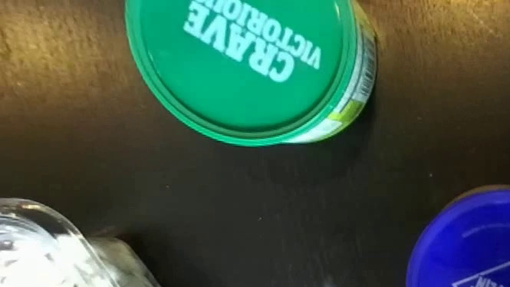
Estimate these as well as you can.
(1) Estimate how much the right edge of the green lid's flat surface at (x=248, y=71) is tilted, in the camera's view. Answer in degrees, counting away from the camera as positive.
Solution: -20
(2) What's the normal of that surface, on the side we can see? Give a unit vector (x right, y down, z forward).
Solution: x=-0.33, y=0.00, z=-0.94
